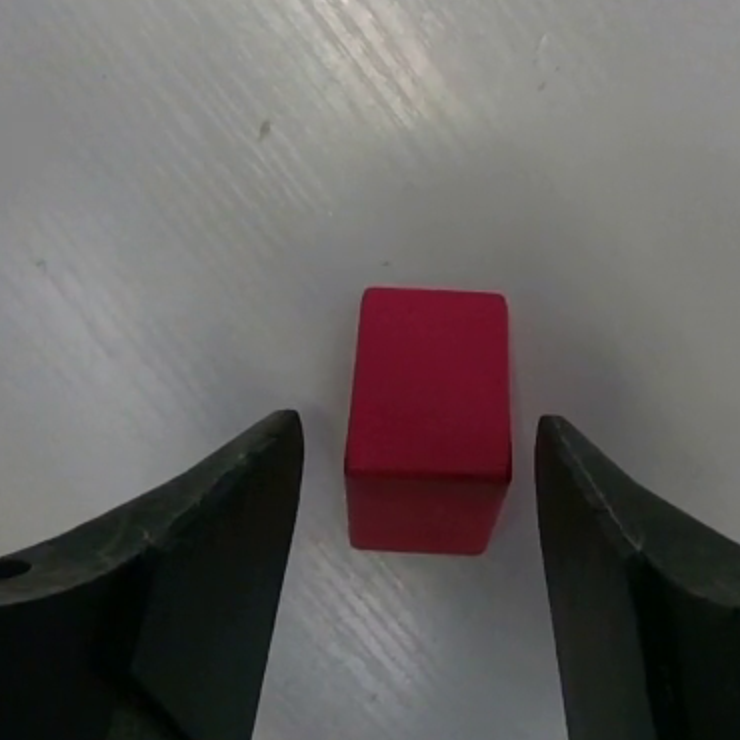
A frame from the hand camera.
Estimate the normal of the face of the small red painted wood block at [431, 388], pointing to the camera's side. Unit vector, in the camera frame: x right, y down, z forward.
[-0.10, -0.47, -0.88]

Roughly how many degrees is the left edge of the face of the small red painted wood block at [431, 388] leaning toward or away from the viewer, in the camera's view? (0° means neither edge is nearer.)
2 deg away

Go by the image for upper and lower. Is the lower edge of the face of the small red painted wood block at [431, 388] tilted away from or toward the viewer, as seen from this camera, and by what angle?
27 deg toward

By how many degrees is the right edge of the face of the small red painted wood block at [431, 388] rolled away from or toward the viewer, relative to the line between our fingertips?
0 deg

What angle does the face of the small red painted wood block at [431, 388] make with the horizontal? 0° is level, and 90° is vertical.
42 deg

